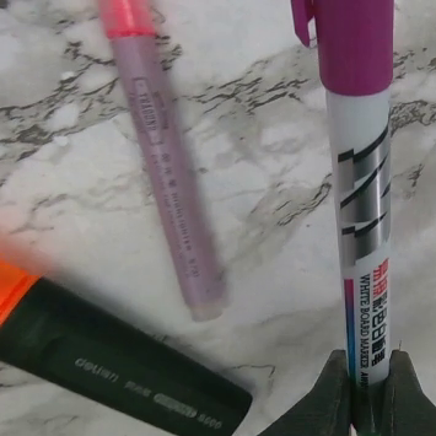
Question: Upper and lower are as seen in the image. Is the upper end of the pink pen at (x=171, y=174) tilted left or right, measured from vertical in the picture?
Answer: left

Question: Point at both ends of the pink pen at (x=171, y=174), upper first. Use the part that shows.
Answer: (x=118, y=0) and (x=214, y=318)

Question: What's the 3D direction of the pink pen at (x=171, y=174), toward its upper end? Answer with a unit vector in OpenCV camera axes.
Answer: (-0.23, -0.96, -0.14)

